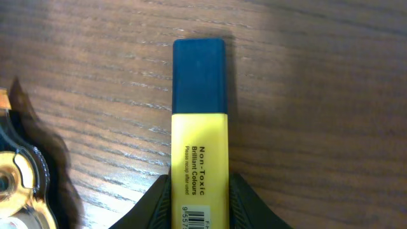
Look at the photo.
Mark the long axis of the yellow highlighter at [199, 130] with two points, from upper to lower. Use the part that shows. [200, 38] and [199, 228]
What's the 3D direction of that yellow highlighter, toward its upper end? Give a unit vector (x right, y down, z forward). [0.00, -0.99, 0.10]
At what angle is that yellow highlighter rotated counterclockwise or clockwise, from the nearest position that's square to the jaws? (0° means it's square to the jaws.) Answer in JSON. {"direction": "none", "degrees": 0}
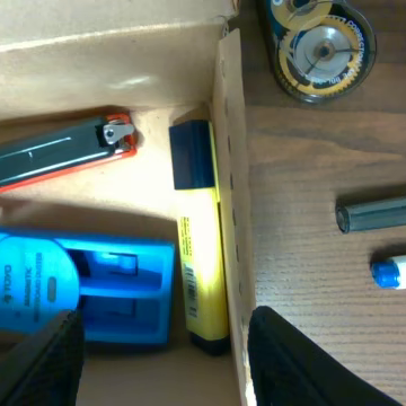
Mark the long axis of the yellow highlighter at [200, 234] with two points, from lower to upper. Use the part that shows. [210, 355] and [190, 121]
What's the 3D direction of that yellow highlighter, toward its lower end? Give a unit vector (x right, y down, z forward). [0.08, 1.00, 0.05]
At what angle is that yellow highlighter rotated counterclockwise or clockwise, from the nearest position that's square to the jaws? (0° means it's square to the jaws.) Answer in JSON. {"direction": "CCW", "degrees": 6}
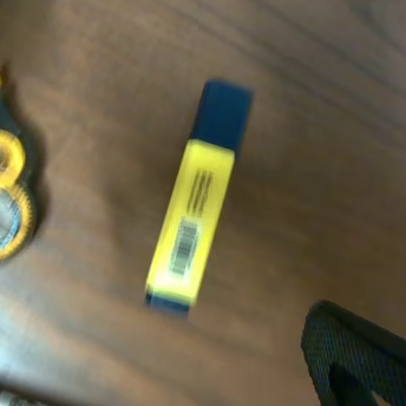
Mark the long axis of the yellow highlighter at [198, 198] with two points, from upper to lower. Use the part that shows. [231, 82] and [165, 311]
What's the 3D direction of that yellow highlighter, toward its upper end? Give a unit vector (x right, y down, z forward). [0.27, -0.96, 0.10]
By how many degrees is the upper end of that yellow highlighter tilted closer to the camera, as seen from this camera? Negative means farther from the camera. -7
